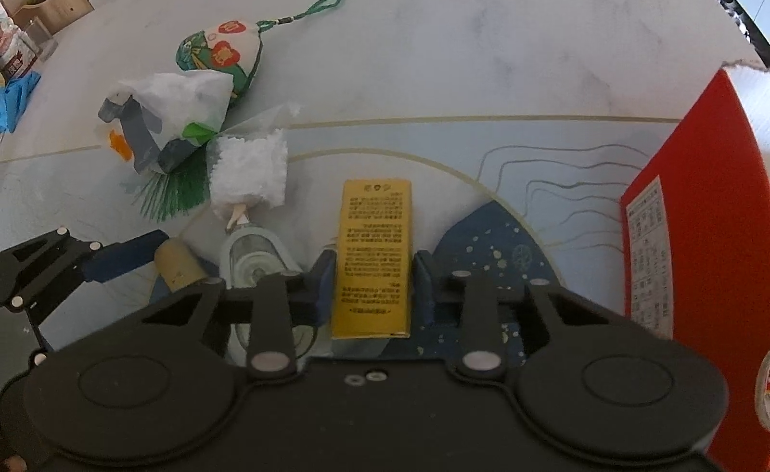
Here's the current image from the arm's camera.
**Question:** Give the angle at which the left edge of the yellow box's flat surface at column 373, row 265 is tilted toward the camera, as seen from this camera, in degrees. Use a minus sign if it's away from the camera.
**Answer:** -5

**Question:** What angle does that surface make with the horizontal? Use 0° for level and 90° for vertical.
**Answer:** 5 degrees

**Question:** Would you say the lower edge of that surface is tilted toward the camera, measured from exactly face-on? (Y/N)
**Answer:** Y

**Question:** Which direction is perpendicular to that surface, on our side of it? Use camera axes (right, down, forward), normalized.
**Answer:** [-0.06, -0.34, -0.94]

